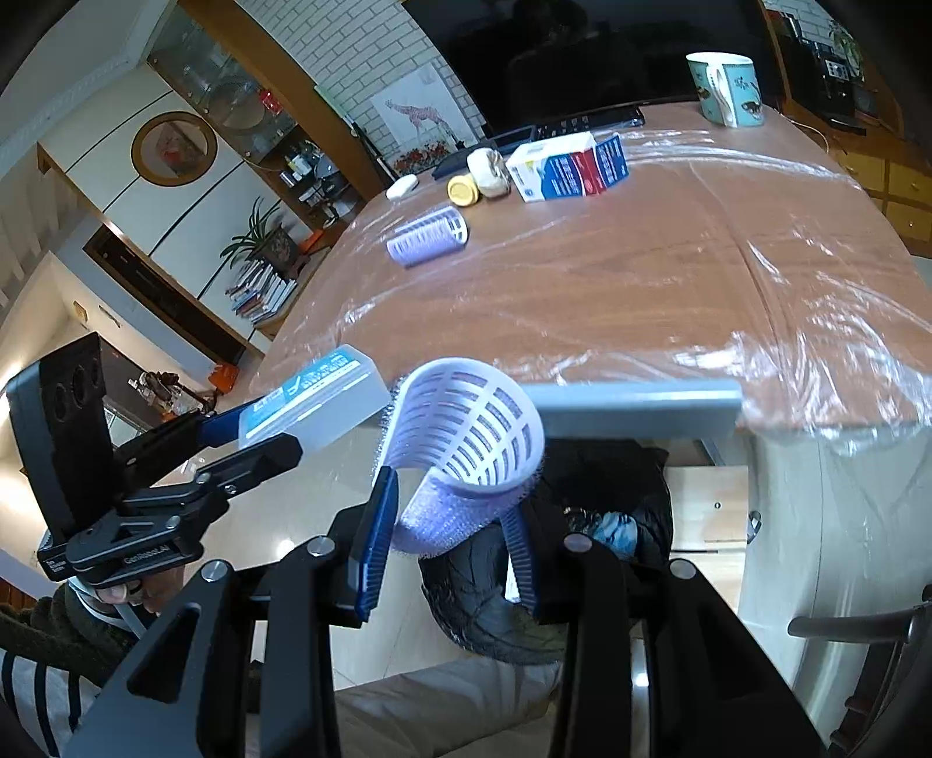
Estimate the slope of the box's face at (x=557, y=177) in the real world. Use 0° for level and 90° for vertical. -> 89 deg
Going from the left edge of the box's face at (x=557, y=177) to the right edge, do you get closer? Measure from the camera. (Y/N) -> Y
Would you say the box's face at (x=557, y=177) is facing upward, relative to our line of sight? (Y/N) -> N
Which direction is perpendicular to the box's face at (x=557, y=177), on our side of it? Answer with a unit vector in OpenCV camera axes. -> x=-0.43, y=0.83, z=-0.37
